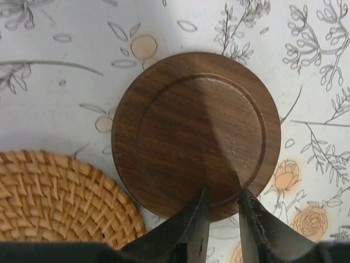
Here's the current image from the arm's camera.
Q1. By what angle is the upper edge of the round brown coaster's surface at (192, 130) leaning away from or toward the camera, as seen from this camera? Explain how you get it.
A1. Normal (right, down, forward): (0.07, 0.10, -0.99)
Result: 6 deg toward

